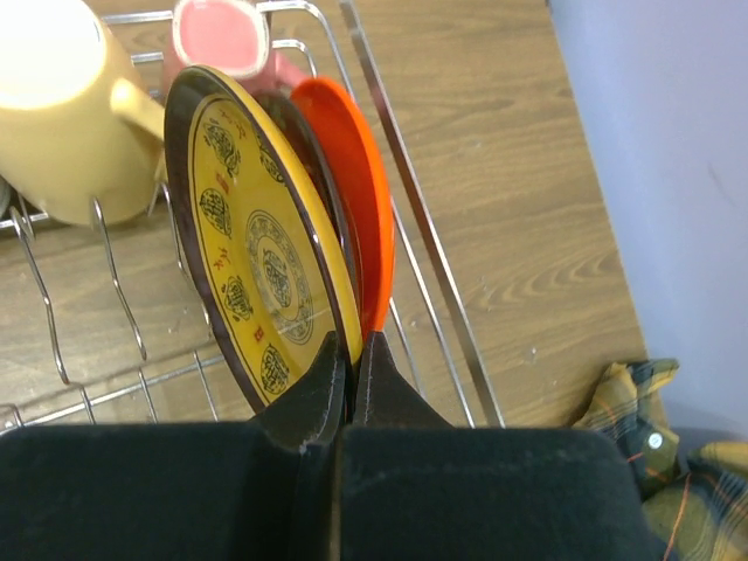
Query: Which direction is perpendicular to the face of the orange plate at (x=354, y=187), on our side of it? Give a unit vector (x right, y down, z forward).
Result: (-0.73, 0.02, -0.68)
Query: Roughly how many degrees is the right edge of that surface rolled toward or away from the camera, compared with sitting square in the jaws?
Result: 47 deg toward
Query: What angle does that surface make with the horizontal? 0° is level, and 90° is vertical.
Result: 67 deg
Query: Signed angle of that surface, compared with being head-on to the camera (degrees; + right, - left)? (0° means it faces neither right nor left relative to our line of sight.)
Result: -50
